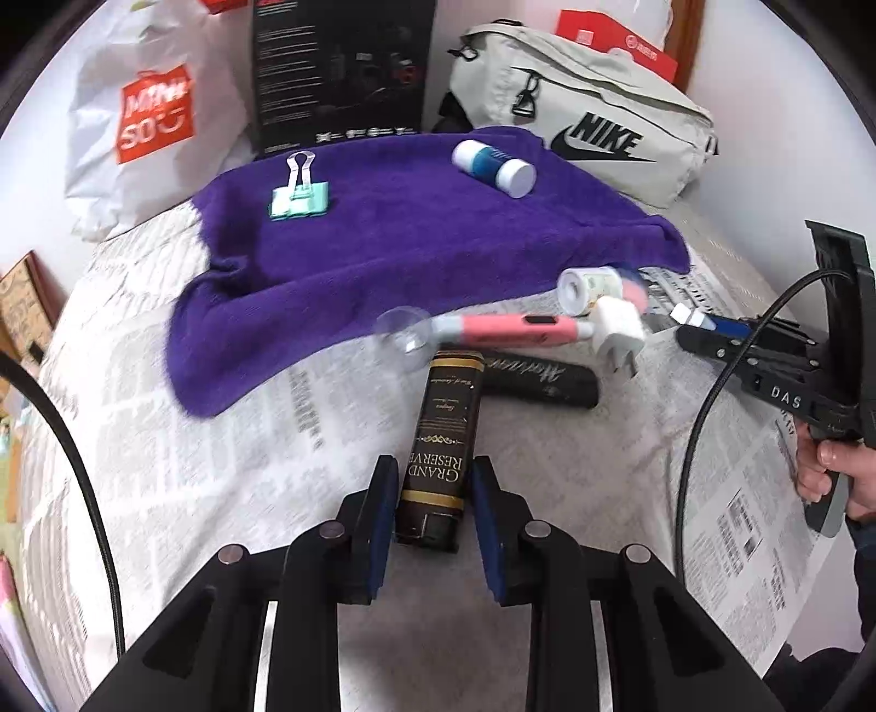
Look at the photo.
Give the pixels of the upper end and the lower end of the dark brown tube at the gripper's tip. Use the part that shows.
(458, 348) and (426, 548)
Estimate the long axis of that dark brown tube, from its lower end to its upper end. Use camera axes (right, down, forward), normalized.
(0.15, -0.81, 0.56)
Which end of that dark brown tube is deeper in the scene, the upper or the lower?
Upper
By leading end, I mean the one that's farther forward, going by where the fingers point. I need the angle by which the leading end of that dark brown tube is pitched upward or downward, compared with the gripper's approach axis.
44 deg up
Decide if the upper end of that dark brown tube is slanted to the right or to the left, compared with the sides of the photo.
Right
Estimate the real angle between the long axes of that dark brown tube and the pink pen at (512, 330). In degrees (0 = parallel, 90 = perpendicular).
75 deg
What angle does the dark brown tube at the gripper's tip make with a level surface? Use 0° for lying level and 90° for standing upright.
8 deg
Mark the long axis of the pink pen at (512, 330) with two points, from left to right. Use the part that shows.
(431, 331) and (593, 332)
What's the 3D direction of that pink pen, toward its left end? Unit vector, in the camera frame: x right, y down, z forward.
(-0.99, 0.03, -0.15)
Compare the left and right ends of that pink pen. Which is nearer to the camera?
Left
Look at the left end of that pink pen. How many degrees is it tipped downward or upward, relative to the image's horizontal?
0 deg
